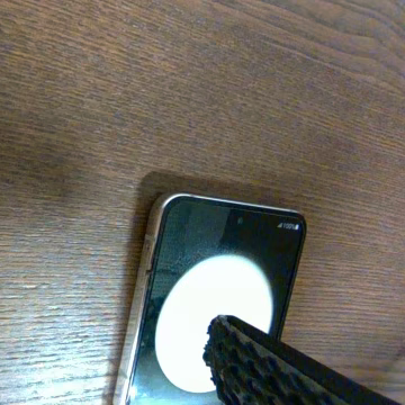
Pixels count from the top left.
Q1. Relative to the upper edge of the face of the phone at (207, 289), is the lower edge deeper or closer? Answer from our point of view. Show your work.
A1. Normal (right, down, forward): [0.64, 0.15, -0.75]
Result: Deeper

